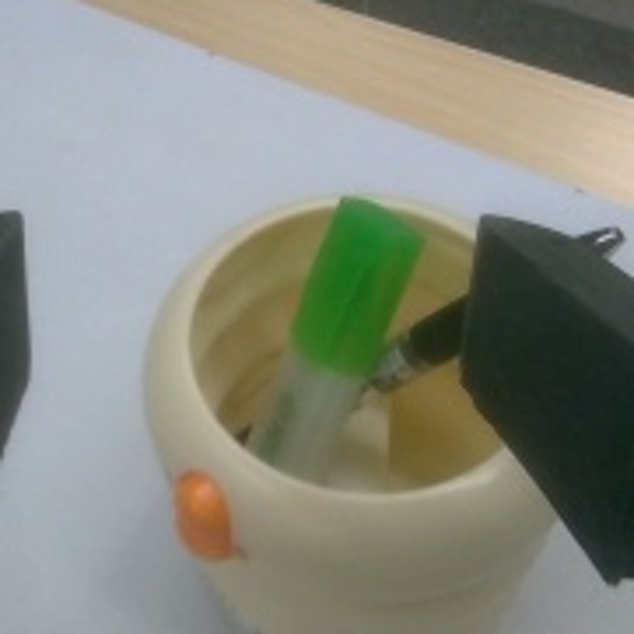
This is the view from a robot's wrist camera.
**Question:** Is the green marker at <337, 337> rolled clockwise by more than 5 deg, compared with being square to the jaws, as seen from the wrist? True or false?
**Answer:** True

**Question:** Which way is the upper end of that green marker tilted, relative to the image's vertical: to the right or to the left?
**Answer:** To the right

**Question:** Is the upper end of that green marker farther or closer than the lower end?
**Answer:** Closer

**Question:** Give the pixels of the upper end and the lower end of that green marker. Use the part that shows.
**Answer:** <388, 207> and <283, 469>

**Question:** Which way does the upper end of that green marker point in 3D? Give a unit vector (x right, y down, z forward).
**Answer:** [0.36, -0.90, -0.27]

